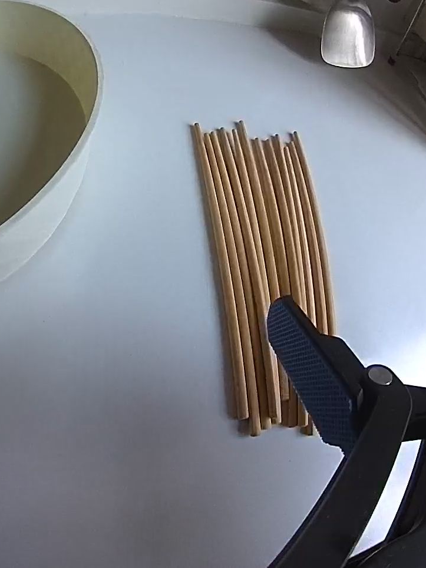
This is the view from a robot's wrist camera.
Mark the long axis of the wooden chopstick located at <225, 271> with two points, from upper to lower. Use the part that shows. <197, 123> and <241, 419>
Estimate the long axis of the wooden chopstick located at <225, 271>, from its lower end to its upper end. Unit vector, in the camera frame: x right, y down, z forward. x=-0.13, y=-0.94, z=0.31
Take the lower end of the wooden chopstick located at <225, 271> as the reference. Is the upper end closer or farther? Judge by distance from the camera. Farther.
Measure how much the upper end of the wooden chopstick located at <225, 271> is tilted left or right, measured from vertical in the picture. Left by 9 deg.
